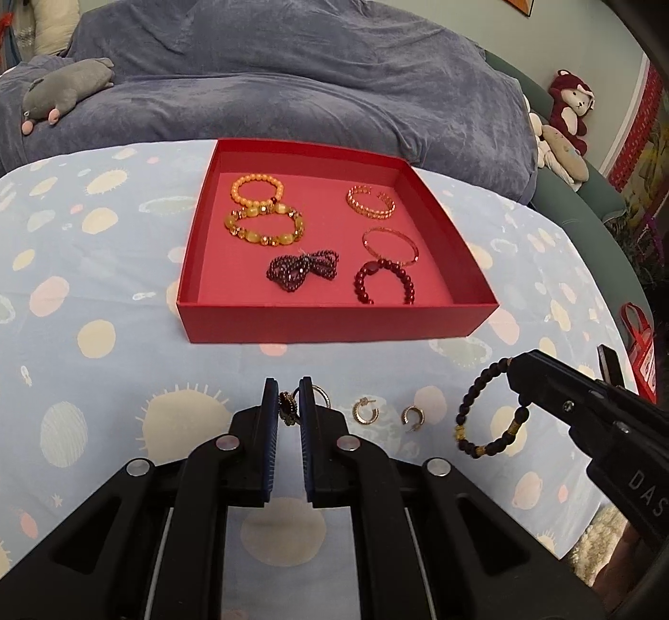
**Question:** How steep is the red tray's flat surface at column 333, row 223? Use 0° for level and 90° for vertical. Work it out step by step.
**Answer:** Normal (right, down, forward): [0.25, -0.56, -0.79]
Up: [0.25, -0.56, -0.79]
Result: 0 degrees.

